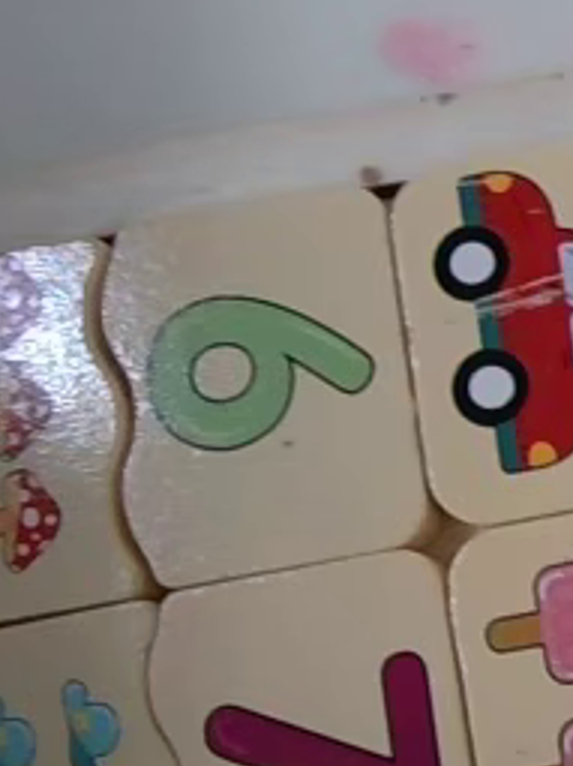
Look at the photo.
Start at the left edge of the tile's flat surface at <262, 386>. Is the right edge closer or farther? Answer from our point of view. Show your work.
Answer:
Normal (right, down, forward): (-0.42, -0.27, -0.87)
Result: closer
